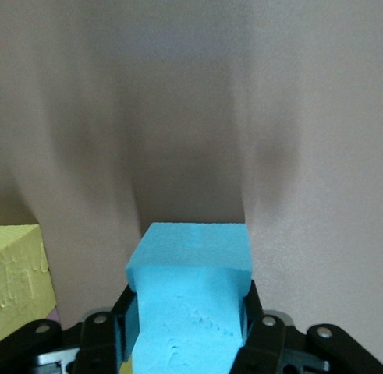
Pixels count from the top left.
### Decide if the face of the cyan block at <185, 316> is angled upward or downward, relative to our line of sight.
Down

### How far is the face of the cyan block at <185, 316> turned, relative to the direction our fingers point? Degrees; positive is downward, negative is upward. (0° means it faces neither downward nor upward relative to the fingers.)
6

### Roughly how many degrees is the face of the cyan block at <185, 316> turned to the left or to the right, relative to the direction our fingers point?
Left by 1°

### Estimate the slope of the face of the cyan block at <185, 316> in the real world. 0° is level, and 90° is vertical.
6°

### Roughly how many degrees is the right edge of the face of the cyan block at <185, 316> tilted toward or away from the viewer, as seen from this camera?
Toward by 7°

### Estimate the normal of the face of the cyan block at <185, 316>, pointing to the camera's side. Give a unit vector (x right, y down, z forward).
[-0.09, 0.18, -0.98]

